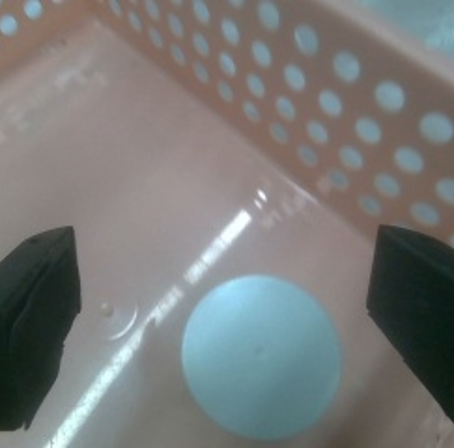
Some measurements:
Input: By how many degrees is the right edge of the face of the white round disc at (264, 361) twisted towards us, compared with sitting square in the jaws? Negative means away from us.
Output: 3
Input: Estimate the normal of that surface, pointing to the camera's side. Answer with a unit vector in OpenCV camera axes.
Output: x=0.04, y=-0.32, z=-0.95
